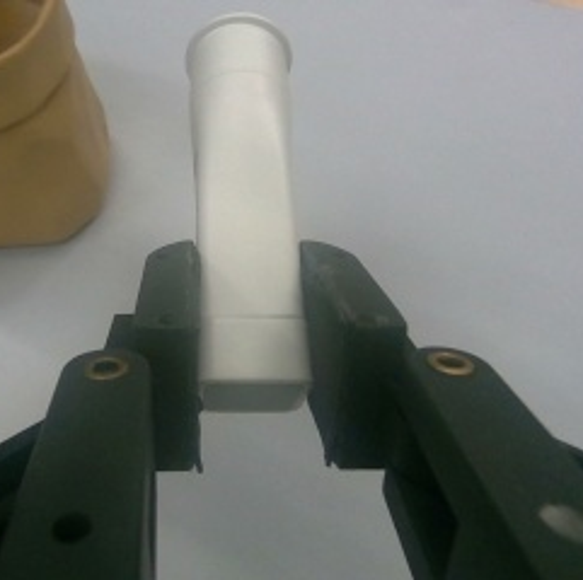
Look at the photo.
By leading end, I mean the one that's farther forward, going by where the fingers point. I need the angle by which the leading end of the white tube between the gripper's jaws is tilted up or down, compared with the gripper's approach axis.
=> Up by 44°
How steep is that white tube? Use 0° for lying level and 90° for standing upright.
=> 6°
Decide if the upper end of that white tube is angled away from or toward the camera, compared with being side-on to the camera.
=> Away from the camera
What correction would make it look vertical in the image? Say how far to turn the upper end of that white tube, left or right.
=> Turn it right by 3°
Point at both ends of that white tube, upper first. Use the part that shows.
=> (232,15) and (256,410)
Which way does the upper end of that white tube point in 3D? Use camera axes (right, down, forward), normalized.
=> (-0.09, -0.88, 0.46)
